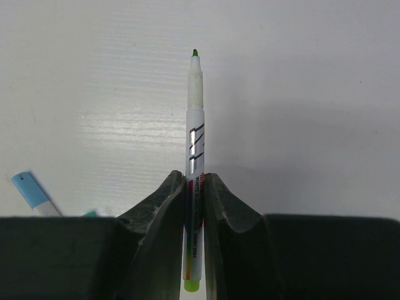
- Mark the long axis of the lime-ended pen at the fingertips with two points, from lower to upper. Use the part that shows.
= [192, 291] and [195, 49]
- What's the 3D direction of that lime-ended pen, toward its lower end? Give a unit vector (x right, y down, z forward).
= [-0.01, 0.99, -0.13]
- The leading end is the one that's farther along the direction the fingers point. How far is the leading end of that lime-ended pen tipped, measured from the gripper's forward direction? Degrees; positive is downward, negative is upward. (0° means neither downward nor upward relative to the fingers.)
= -32
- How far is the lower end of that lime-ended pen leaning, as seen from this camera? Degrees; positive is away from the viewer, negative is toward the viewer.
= -4
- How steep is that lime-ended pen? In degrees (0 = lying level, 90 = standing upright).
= 10°
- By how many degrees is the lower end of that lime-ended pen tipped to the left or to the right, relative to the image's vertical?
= 1° left
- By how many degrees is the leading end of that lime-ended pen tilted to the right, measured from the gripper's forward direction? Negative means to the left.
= 0
